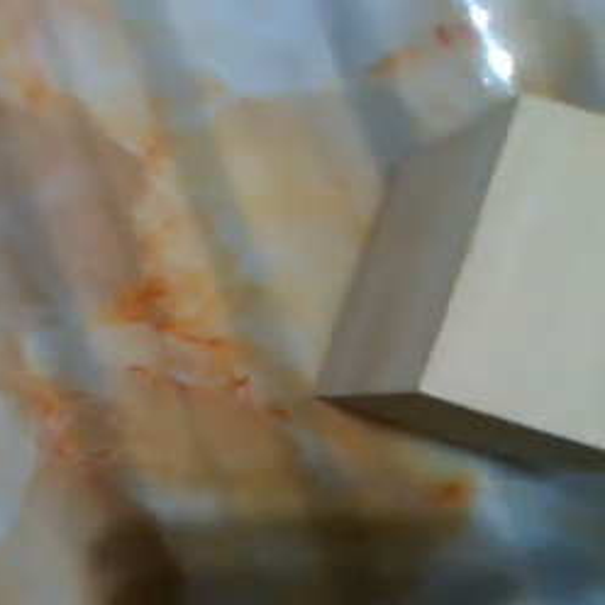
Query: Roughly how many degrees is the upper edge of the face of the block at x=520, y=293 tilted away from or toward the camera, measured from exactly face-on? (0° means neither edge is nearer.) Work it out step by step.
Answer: Normal (right, down, forward): [0.33, -0.09, -0.94]
Result: 6° away from the camera
